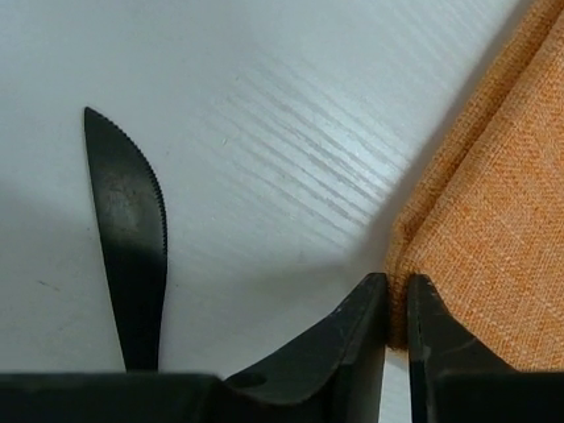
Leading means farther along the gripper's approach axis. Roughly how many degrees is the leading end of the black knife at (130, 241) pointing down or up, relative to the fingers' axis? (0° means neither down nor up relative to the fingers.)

49° up

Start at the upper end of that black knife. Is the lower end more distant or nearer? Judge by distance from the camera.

More distant

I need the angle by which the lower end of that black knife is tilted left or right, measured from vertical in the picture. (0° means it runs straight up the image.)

8° right

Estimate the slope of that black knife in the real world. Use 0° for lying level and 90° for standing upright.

0°

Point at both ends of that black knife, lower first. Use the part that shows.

(149, 371) and (111, 108)

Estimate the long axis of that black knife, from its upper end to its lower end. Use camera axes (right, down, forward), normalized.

x=0.09, y=0.99, z=0.12

